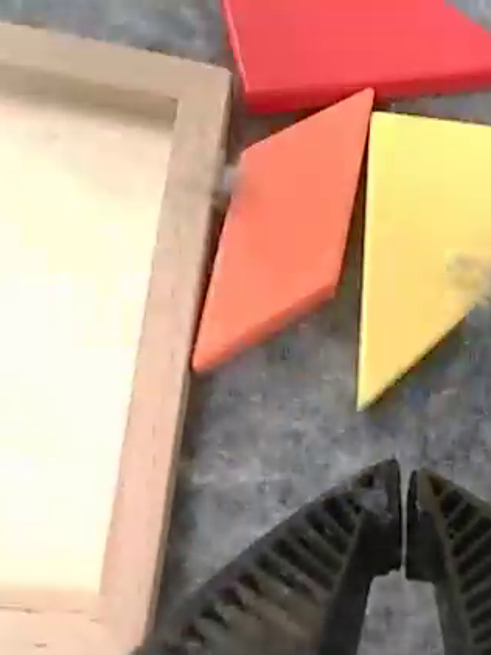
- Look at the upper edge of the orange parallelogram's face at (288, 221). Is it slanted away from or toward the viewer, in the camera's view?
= Away.
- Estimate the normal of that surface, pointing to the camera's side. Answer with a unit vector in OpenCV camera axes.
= [-0.04, -0.32, -0.95]
